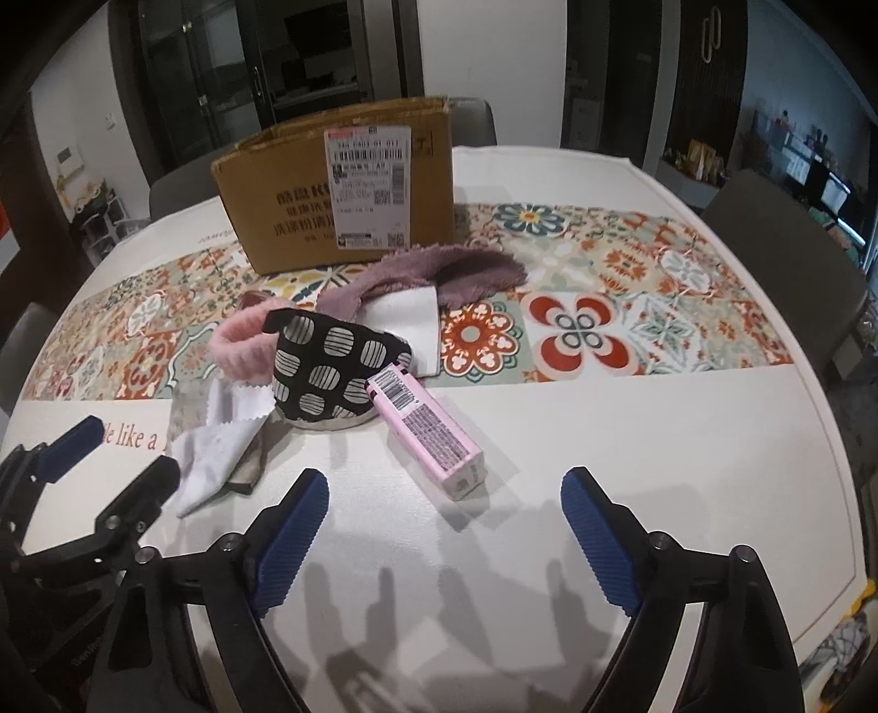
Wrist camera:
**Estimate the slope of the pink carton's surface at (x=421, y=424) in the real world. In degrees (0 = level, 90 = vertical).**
4 degrees

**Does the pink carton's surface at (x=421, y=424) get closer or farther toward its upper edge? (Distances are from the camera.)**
farther

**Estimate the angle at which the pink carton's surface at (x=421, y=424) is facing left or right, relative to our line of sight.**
11 degrees left

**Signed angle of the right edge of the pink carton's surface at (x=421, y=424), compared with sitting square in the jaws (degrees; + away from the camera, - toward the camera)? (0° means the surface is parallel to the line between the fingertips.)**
-7

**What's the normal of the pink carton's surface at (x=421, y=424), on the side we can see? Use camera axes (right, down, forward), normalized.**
x=-0.12, y=-0.60, z=-0.79

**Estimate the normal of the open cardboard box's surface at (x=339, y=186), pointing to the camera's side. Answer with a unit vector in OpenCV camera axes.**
x=-0.03, y=0.78, z=-0.63

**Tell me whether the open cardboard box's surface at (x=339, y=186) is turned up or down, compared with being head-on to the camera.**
down

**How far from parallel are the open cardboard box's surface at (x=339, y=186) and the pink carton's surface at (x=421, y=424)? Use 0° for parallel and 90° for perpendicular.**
89 degrees

